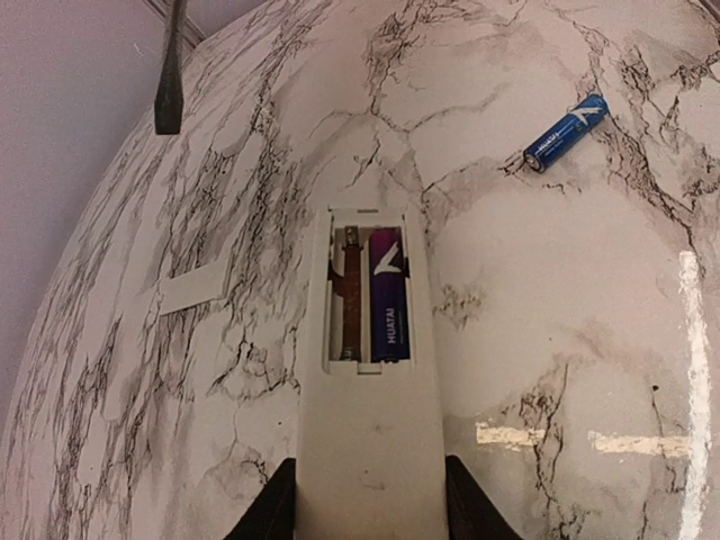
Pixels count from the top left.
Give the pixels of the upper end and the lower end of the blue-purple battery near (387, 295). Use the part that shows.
(385, 229) and (390, 361)

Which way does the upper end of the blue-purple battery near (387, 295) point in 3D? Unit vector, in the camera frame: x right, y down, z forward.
x=0.01, y=-0.84, z=0.55

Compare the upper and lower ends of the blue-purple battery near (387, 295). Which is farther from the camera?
the upper end

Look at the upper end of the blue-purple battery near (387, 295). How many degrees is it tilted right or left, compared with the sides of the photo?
left by 2 degrees

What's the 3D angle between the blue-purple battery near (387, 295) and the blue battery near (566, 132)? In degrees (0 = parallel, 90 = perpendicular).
62 degrees

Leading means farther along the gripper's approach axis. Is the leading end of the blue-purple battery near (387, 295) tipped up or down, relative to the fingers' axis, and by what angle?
up by 34 degrees

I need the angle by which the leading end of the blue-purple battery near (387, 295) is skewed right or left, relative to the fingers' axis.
0 degrees

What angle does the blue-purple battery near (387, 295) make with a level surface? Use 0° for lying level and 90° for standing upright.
2 degrees

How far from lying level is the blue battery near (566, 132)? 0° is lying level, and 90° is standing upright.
2 degrees

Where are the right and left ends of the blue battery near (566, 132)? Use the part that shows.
(604, 99) and (529, 165)

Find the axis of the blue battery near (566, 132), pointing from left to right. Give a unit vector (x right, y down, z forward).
x=0.75, y=-0.65, z=-0.14

